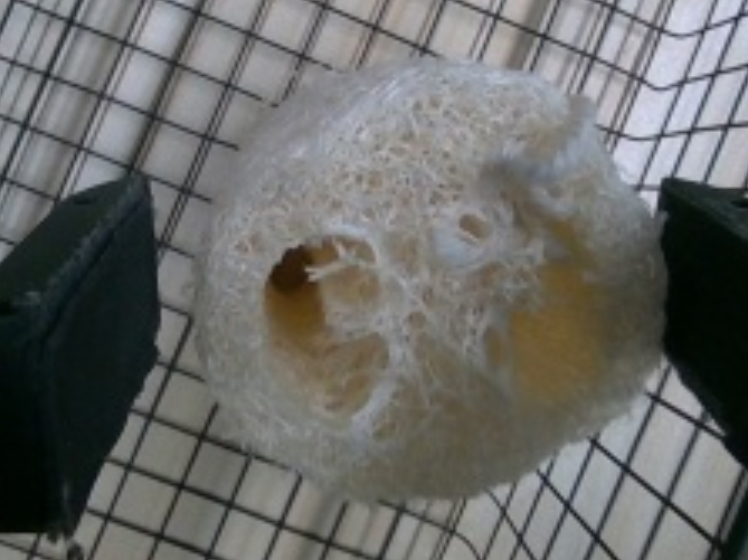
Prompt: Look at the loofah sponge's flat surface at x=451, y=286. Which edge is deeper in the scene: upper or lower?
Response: The lower edge.

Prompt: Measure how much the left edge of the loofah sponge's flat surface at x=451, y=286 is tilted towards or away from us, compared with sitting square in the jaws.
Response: Towards us by 1°.

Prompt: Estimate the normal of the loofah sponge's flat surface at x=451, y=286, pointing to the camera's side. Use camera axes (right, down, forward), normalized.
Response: x=0.07, y=0.40, z=-0.91

